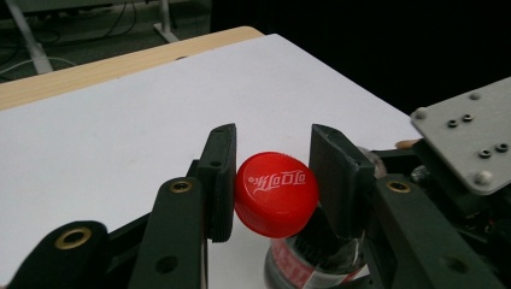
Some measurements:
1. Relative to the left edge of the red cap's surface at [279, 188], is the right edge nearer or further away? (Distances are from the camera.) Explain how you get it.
Normal (right, down, forward): [0.12, -0.65, -0.75]
Result: Further away.
